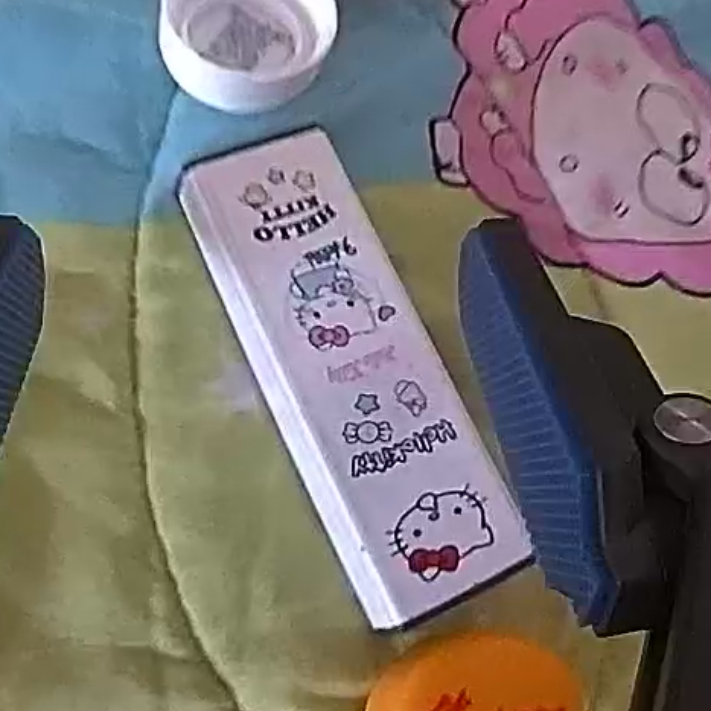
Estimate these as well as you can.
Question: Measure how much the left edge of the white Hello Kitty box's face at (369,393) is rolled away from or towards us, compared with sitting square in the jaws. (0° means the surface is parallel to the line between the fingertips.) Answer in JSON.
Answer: {"direction": "towards", "degrees": 8}

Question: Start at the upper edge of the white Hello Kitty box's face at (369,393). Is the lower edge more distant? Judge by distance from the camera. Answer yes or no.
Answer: no

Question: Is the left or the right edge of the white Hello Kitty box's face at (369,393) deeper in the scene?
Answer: right

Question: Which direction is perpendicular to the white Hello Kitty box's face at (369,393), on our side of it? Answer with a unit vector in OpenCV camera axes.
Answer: x=0.25, y=-0.28, z=-0.93

